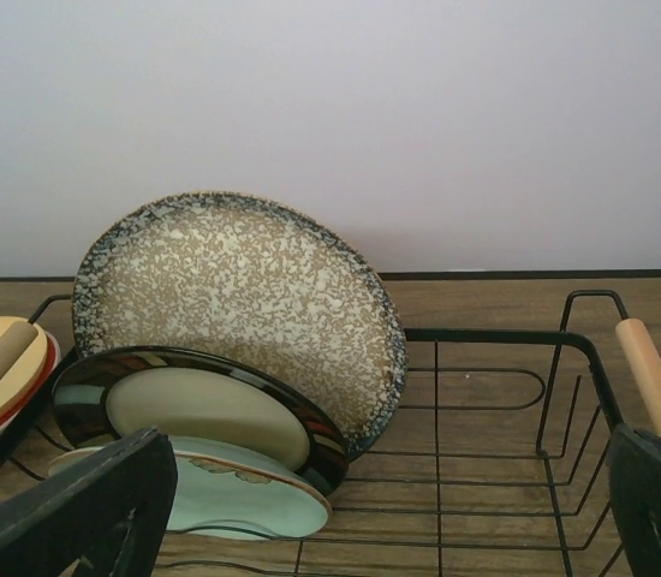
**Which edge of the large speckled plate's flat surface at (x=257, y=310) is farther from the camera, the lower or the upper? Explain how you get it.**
Normal (right, down, forward): (-0.18, 0.44, -0.88)
Result: the lower edge

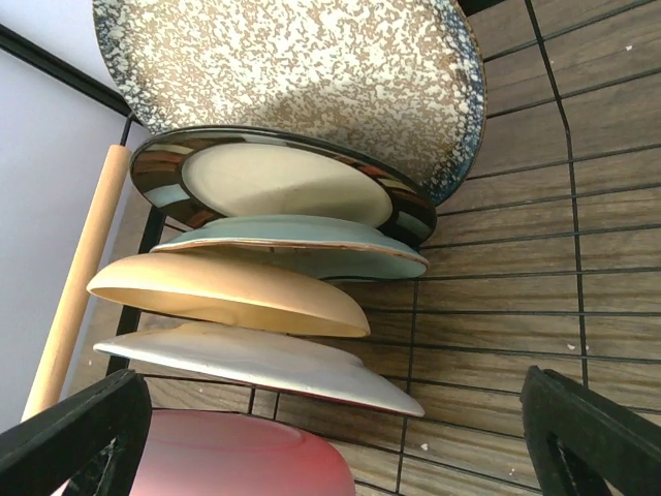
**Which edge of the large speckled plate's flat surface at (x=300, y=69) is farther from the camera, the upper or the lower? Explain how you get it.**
Normal (right, down, forward): (-0.31, 0.83, -0.46)
Result: the lower edge

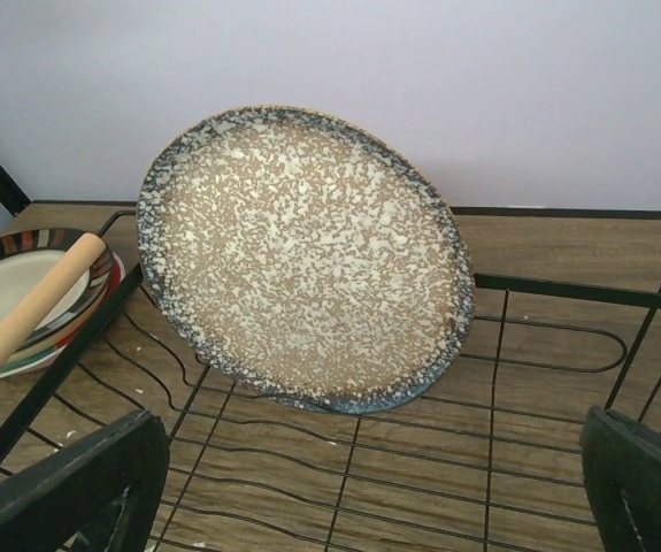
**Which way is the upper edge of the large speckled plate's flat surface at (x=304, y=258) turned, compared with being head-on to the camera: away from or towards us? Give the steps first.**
Normal (right, down, forward): (-0.31, 0.52, -0.80)
Result: towards us

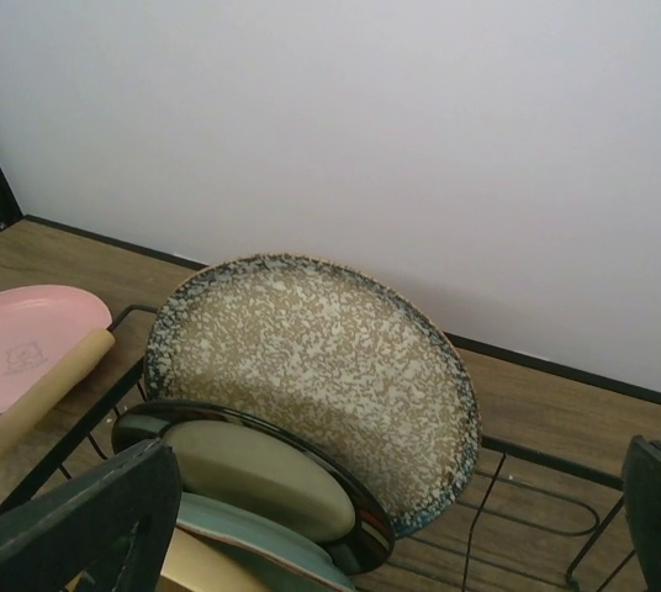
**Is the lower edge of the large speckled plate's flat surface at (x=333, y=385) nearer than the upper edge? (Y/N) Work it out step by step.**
Normal (right, down, forward): (-0.33, 0.40, -0.85)
Result: N

